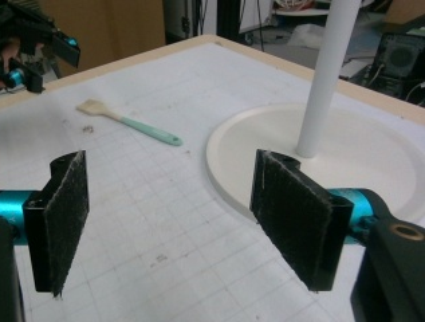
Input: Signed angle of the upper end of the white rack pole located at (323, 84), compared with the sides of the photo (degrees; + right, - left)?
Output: 16
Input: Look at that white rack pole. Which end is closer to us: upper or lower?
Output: the upper end
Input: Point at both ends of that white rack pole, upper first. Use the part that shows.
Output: (348, 0) and (303, 156)
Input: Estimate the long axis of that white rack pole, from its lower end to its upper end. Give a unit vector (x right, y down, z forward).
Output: [0.04, -0.78, -0.63]
